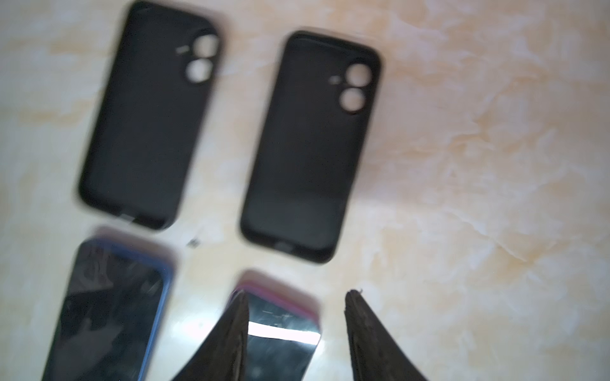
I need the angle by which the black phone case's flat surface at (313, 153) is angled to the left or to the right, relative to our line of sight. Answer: 4° to the right.
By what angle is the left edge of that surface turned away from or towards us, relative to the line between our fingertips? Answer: 1° away from us.
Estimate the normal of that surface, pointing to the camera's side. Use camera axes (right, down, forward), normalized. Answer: x=0.03, y=0.06, z=-1.00
